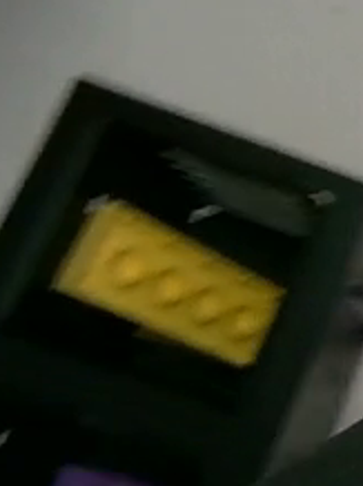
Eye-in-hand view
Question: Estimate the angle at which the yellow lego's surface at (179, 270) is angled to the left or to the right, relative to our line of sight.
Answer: To the right by 22 degrees.

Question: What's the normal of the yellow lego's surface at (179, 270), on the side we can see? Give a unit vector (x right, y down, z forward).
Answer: (0.37, 0.08, -0.92)

